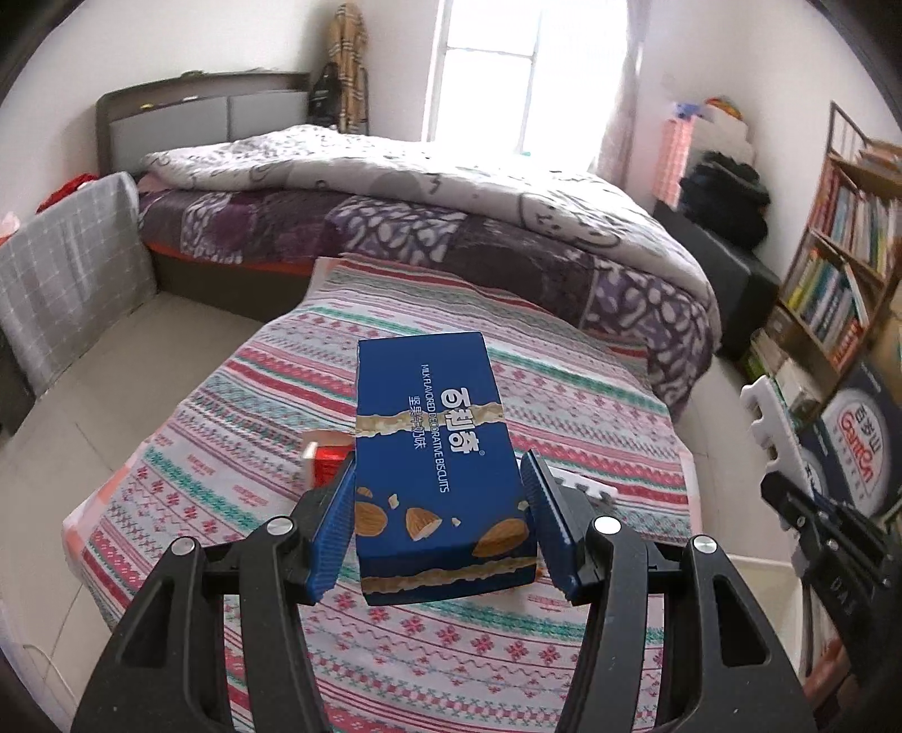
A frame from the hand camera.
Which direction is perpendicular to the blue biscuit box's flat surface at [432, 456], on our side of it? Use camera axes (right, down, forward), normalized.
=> [0.02, -0.64, -0.77]
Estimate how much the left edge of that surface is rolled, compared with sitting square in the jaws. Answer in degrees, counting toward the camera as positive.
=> 0
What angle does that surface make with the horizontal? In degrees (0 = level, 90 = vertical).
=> 10 degrees
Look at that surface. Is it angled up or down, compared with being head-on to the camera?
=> up
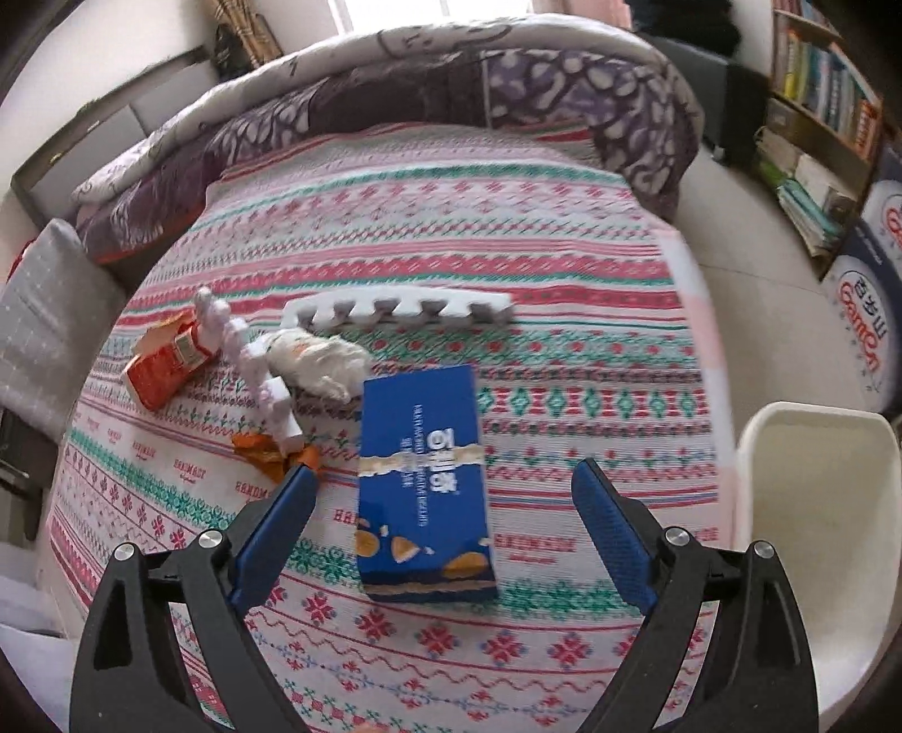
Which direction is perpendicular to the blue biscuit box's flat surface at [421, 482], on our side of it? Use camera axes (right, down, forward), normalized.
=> [-0.16, -0.51, -0.85]
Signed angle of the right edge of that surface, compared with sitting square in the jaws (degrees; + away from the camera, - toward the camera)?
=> -11
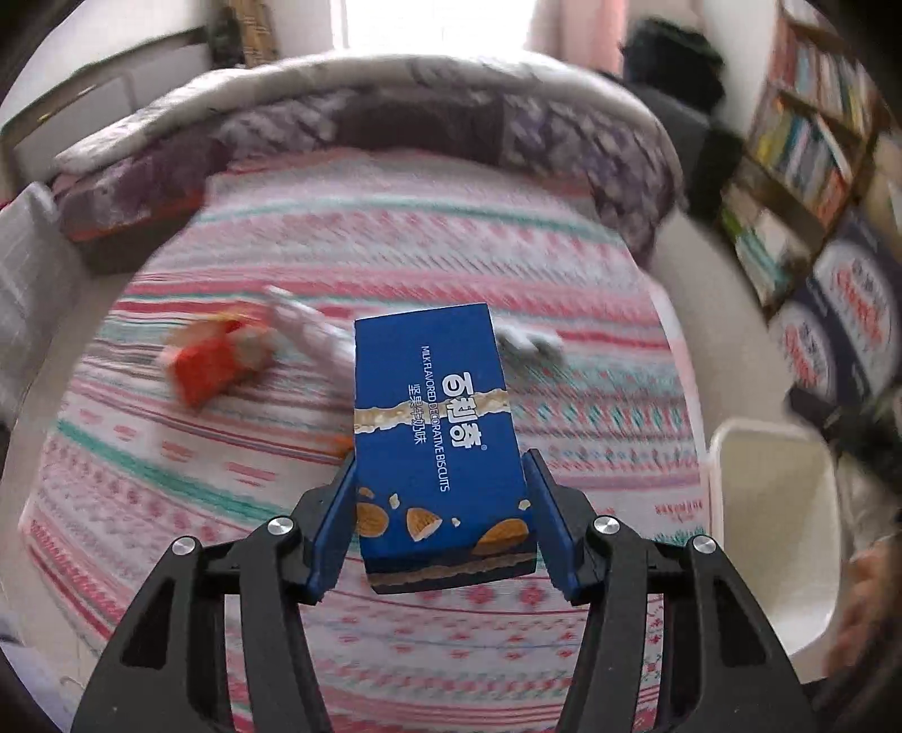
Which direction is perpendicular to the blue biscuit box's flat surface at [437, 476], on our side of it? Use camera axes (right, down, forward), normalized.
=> [-0.01, -0.51, -0.86]
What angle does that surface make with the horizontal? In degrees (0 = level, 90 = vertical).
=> 4 degrees
